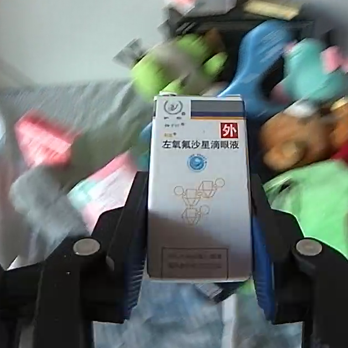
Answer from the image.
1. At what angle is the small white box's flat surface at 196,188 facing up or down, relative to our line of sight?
14° up
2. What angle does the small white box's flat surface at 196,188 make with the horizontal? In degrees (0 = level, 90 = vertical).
29°
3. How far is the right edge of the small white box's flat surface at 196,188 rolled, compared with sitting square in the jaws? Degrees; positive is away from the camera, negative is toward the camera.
0
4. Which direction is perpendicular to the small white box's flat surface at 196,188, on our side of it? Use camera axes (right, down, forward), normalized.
(-0.03, -0.28, -0.96)
